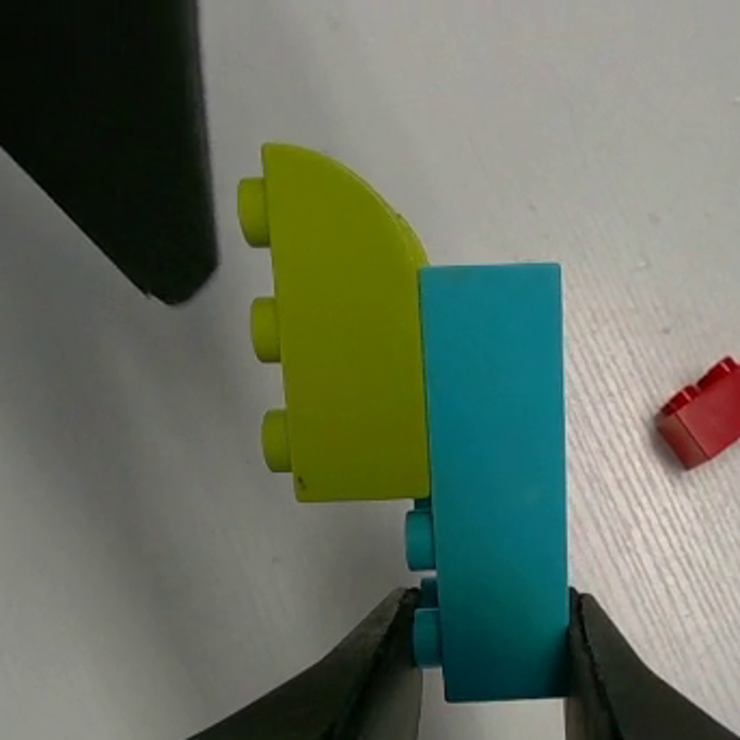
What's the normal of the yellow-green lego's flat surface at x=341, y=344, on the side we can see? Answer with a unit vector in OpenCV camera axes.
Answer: (-0.12, 0.07, -0.99)
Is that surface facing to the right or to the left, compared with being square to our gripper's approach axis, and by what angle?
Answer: to the right by 5 deg
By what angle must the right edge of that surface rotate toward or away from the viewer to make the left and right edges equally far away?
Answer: turn it away from the viewer by 9 deg
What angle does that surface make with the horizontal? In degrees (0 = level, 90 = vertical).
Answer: 17 deg
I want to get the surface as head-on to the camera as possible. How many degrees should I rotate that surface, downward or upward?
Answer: turn it upward by 3 deg
